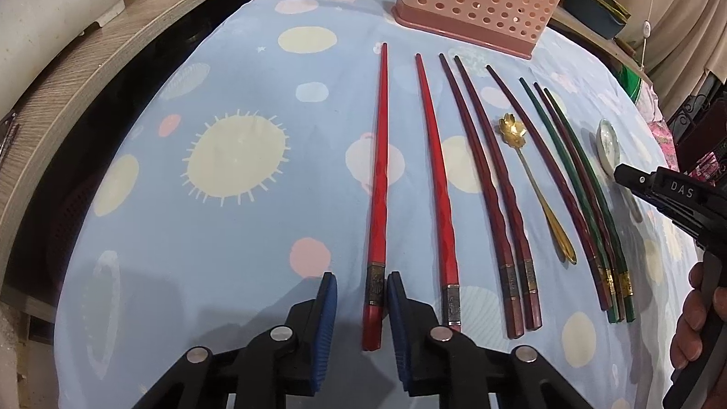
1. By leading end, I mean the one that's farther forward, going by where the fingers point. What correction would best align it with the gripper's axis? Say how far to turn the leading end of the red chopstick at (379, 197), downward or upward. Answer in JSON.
{"turn": "down", "degrees": 46}
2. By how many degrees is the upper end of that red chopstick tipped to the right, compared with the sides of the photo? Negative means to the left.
3
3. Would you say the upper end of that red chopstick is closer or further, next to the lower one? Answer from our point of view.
Further
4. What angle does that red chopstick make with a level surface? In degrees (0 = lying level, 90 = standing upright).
0°
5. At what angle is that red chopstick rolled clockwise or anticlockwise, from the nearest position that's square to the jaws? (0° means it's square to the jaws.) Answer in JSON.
{"direction": "clockwise", "degrees": 6}
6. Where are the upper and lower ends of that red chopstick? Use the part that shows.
(384, 43) and (370, 351)
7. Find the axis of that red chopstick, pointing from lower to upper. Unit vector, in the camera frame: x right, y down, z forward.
(0.07, -0.87, 0.49)
